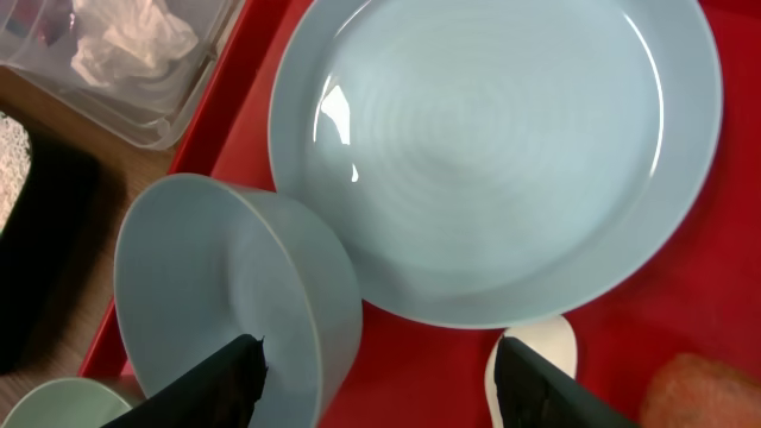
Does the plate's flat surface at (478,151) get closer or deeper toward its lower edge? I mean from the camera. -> Closer.
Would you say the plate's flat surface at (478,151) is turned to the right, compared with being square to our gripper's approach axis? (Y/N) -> N
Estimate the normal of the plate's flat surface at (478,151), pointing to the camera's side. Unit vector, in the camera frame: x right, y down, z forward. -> (-0.29, -0.11, -0.95)
